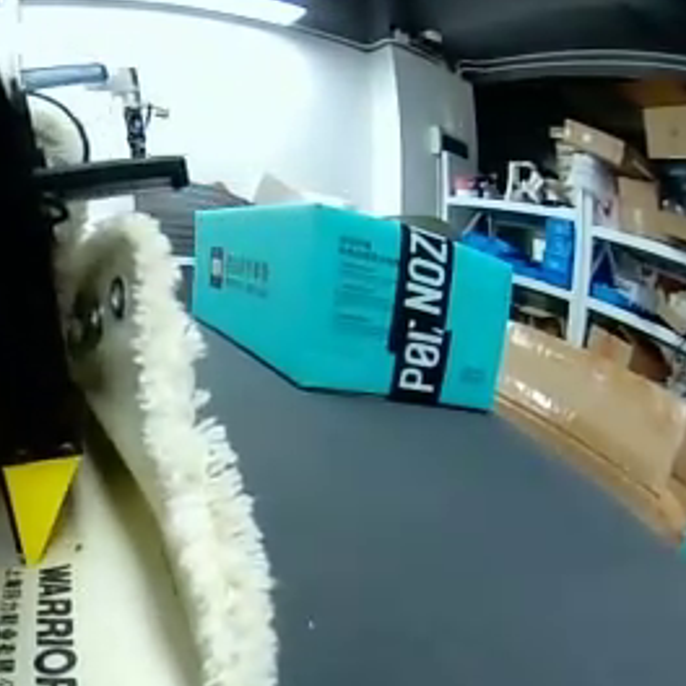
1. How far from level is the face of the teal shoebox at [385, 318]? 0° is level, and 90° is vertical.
89 degrees
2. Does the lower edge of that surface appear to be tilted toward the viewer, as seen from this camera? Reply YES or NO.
NO
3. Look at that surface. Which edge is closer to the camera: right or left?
Left
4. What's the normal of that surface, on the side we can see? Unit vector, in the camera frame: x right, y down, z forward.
[0.47, 0.25, -0.85]
